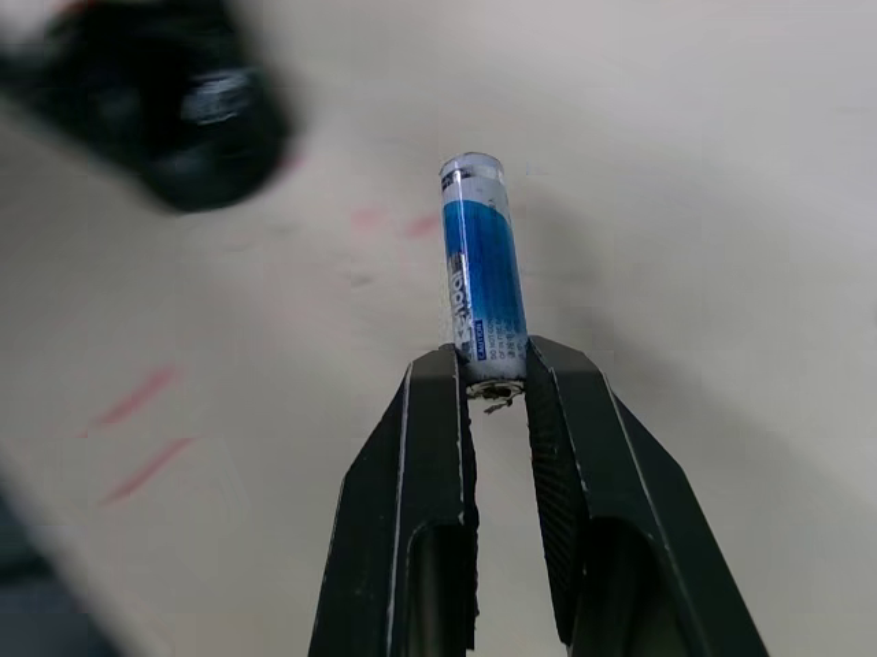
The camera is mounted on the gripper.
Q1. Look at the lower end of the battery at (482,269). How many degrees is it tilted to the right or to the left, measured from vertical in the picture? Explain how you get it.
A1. Ends: lower (493,382); upper (471,152)
Result: right by 5°

